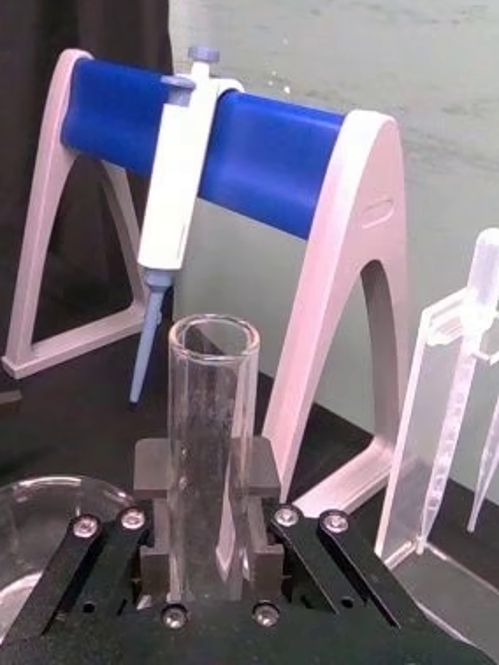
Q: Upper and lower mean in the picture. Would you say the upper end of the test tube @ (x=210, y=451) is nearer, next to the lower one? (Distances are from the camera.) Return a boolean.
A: True
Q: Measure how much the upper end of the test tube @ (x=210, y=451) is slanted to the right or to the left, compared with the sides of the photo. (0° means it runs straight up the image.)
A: 1 deg to the right.
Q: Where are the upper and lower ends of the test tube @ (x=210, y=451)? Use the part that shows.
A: (x=213, y=314) and (x=207, y=602)
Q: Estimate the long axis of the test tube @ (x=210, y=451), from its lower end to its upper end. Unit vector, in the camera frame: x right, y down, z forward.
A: (0.04, -0.94, -0.34)
